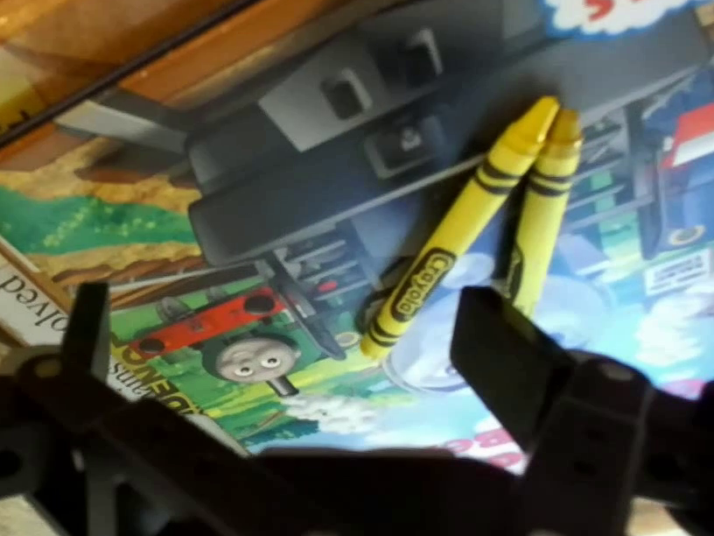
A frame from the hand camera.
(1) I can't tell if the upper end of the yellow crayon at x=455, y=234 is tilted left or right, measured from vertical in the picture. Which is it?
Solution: Right.
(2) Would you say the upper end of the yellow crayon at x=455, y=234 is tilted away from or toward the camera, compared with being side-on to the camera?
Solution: Toward the camera.
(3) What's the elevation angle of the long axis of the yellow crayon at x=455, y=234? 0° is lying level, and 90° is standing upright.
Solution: 2°.
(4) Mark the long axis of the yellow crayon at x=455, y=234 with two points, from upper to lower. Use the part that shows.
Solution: x=553, y=98 and x=366, y=356
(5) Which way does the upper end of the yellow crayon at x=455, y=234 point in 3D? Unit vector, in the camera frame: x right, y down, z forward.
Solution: [0.41, -0.69, -0.60]
